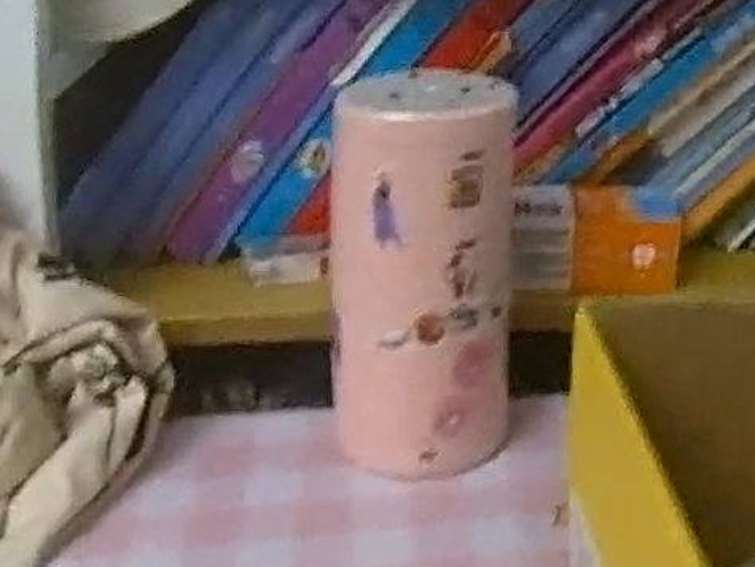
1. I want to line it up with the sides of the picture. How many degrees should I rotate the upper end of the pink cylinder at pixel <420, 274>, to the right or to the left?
turn it to the right by 1 degree
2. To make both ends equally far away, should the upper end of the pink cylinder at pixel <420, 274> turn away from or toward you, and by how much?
turn it away from me by 22 degrees
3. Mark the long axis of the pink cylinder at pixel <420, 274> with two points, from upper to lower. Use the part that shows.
<425, 71> and <429, 477>
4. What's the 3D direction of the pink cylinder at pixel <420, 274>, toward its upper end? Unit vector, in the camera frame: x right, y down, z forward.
x=-0.05, y=-0.93, z=-0.36
